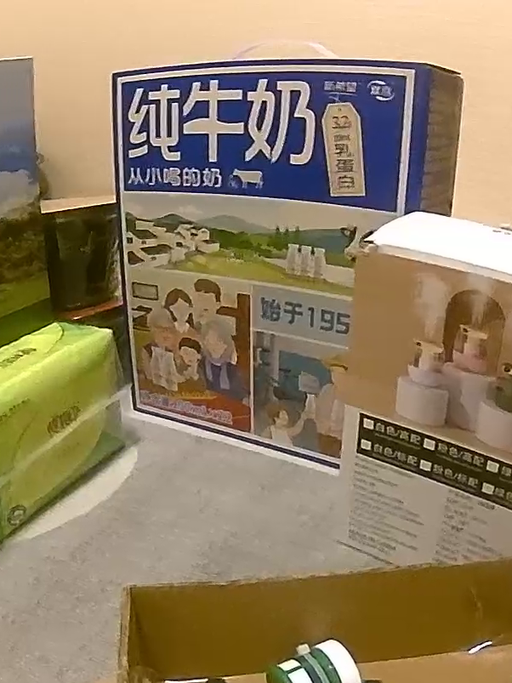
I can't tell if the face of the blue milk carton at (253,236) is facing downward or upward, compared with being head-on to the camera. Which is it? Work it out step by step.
Normal (right, down, forward): (-0.50, 0.31, -0.81)
Result: down
